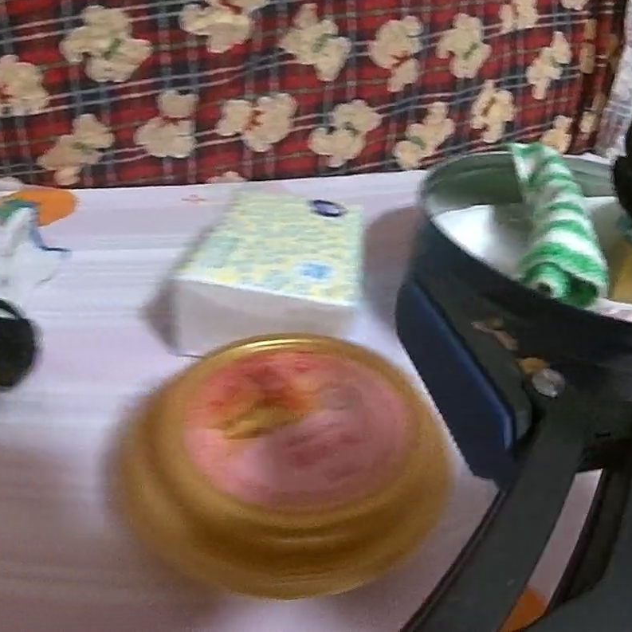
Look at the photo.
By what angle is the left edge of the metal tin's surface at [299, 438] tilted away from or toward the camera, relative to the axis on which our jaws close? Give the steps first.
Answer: Normal (right, down, forward): x=0.11, y=-0.78, z=-0.61
Line between the fingertips: x=0.96, y=-0.04, z=0.26
Result: away by 1 deg
